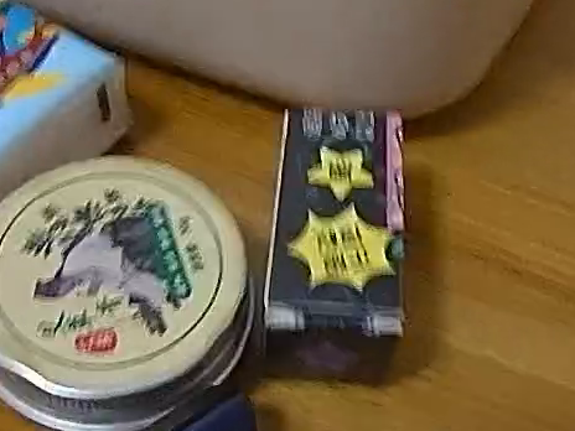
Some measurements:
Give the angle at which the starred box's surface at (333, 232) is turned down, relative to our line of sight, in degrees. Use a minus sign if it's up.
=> -39
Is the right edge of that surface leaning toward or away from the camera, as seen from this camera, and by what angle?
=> Away by 3 deg
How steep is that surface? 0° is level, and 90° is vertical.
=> 2 deg
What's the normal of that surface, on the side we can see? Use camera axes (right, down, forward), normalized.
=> (0.00, -0.65, -0.76)
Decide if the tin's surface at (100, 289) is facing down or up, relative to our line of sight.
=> Up
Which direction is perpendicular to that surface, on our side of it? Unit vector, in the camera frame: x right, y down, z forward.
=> (0.03, -0.64, -0.77)
